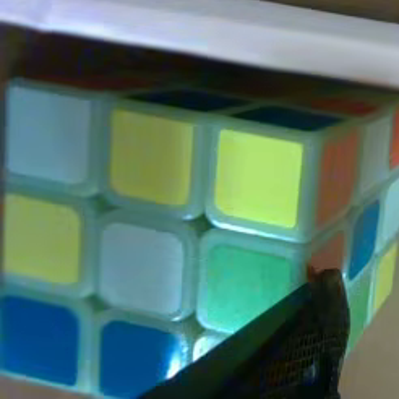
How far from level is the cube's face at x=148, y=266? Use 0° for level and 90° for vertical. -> 1°
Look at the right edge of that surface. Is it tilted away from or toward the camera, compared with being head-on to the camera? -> toward
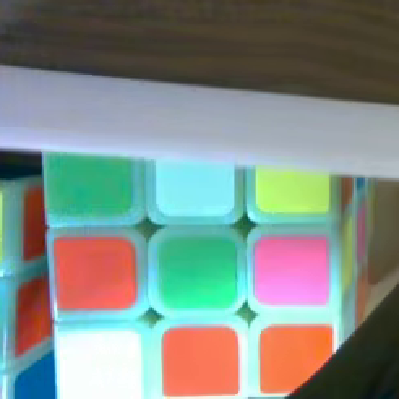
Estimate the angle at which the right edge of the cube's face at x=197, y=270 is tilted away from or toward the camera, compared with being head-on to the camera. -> toward by 24°
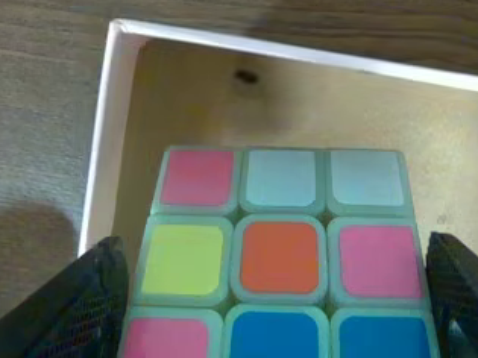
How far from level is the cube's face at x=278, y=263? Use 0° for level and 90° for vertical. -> 46°
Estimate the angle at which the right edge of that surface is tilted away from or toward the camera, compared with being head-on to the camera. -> toward by 3°
